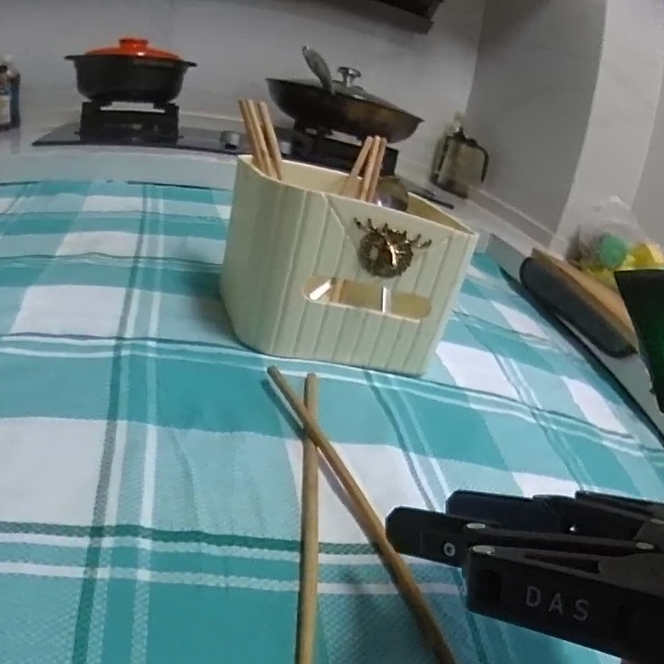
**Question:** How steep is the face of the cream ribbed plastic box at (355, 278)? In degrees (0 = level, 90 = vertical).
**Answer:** 90°

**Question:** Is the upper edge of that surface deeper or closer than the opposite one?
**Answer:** closer

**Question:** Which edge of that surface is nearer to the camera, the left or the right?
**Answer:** the left edge

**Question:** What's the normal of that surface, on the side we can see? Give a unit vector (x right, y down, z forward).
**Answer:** (0.29, 0.48, -0.83)

